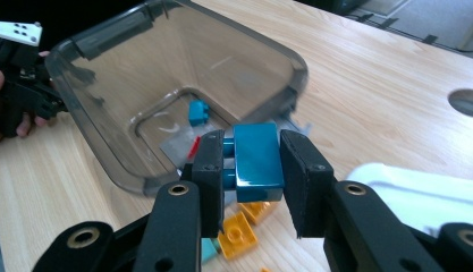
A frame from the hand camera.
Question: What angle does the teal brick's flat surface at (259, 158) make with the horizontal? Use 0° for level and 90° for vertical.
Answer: 9°

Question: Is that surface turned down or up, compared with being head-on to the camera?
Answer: Up

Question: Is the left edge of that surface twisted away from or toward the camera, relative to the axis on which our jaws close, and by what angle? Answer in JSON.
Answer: {"direction": "none", "degrees": 0}

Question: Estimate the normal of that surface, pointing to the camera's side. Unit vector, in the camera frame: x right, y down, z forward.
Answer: x=0.03, y=-0.60, z=-0.80

